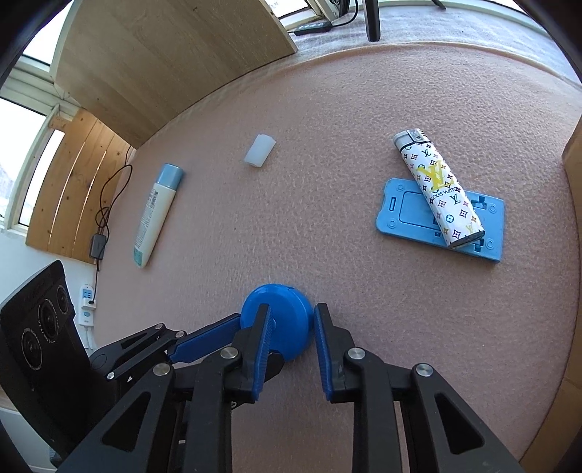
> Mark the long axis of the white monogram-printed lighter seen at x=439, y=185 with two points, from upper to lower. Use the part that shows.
x=402, y=129 and x=468, y=245
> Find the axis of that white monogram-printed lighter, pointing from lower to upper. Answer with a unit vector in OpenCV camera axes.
x=-0.10, y=-0.86, z=0.51
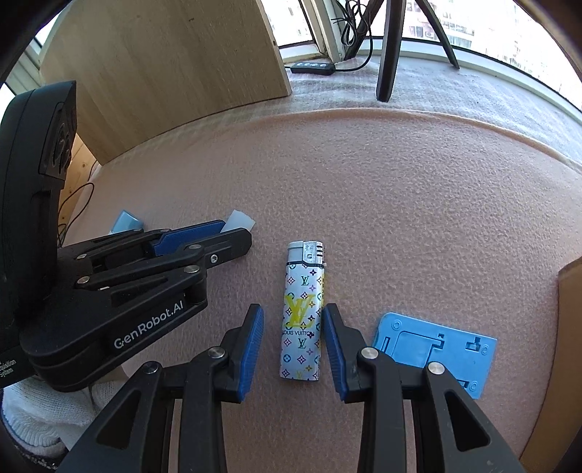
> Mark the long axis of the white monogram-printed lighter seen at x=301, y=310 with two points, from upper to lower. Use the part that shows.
x=303, y=240 and x=298, y=380
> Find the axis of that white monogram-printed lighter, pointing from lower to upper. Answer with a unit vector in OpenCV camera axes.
x=0.05, y=-0.93, z=0.37
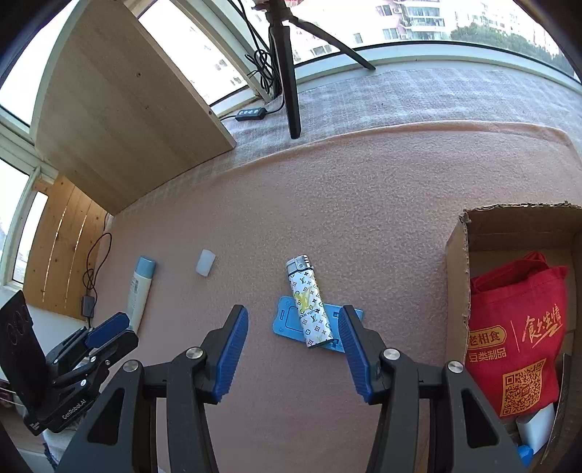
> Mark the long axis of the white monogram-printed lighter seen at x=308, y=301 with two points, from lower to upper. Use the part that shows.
x=321, y=344 and x=295, y=257
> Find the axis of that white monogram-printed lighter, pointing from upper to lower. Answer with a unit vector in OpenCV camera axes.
x=0.23, y=0.75, z=-0.62
